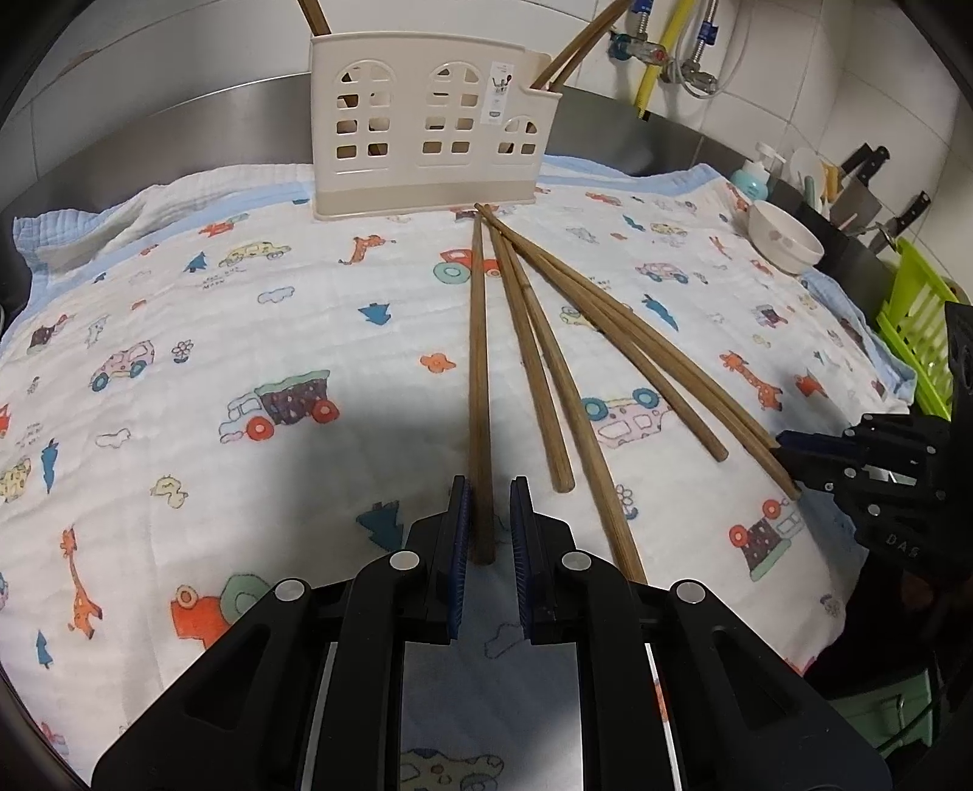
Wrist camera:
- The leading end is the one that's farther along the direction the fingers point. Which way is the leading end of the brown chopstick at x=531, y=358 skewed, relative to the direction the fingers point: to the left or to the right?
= Left
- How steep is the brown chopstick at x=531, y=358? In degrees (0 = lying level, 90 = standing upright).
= 0 degrees
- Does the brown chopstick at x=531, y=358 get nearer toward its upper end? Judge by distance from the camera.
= No
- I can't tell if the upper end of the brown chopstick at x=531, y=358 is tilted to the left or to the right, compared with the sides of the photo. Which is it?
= Left
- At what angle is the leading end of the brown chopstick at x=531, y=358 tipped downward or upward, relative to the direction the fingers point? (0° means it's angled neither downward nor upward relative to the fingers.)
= 37 degrees up
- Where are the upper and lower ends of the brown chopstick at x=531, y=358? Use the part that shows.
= x=492, y=225 and x=565, y=492
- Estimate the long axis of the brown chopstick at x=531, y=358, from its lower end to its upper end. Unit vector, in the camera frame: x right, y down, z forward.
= (-0.12, -0.79, 0.61)
